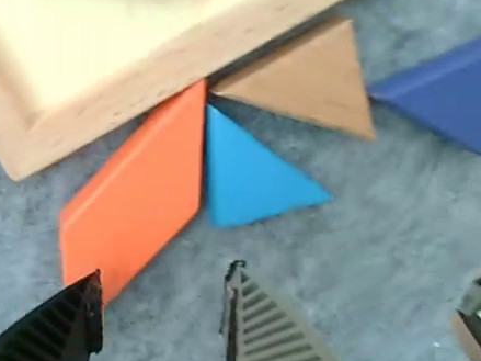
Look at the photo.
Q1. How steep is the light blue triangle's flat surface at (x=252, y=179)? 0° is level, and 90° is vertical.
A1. 2 deg

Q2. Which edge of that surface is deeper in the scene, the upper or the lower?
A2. the lower edge

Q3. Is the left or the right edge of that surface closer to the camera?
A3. the left edge

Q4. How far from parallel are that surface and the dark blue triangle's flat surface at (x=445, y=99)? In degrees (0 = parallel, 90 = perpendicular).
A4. 2 deg

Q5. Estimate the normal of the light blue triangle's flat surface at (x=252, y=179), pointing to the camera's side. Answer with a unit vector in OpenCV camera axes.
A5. [0.39, 0.39, -0.83]

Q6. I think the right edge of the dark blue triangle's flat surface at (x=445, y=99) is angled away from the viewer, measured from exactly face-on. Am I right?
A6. yep

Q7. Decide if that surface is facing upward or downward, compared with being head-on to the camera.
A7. downward

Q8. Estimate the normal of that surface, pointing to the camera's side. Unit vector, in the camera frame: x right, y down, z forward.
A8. [0.42, 0.36, -0.83]

